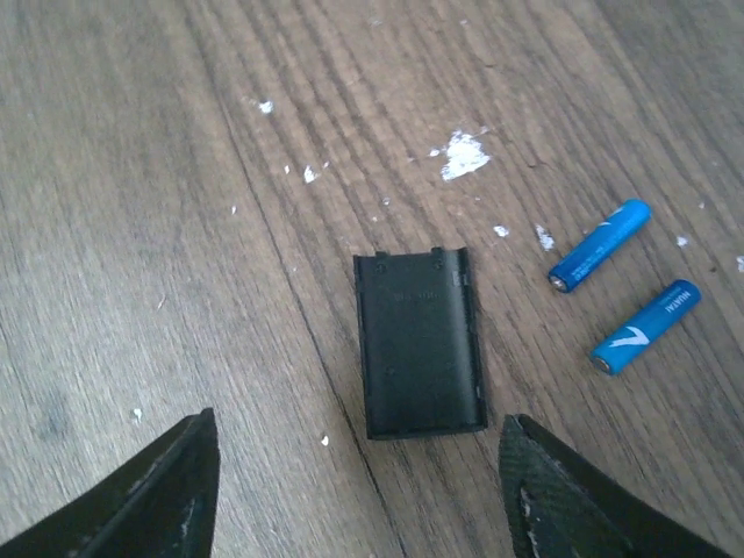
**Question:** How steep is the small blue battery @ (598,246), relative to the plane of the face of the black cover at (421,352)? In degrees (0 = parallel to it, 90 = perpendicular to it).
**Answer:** 0°

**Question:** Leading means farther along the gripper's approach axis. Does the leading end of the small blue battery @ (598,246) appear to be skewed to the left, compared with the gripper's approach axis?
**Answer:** no

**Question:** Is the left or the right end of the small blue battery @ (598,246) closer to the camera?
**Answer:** left

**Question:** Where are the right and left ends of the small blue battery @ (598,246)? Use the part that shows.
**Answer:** (645,203) and (554,286)

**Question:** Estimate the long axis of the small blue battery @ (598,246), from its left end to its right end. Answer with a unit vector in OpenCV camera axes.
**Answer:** x=0.76, y=-0.63, z=0.14

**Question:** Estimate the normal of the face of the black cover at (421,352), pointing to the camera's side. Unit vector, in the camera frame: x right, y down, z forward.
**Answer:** x=0.03, y=-0.19, z=-0.98

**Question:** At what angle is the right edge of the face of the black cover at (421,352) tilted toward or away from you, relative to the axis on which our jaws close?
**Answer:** 2° away

